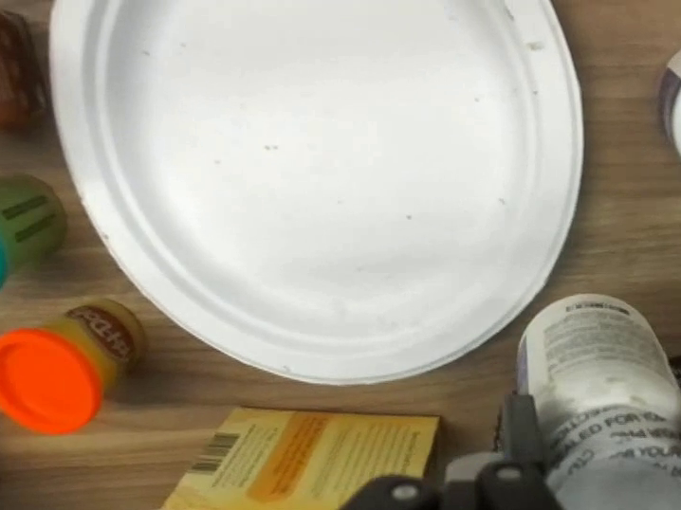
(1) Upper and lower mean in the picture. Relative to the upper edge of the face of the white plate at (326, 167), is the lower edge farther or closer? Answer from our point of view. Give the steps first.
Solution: Normal (right, down, forward): [-0.29, 0.34, -0.90]
Result: farther
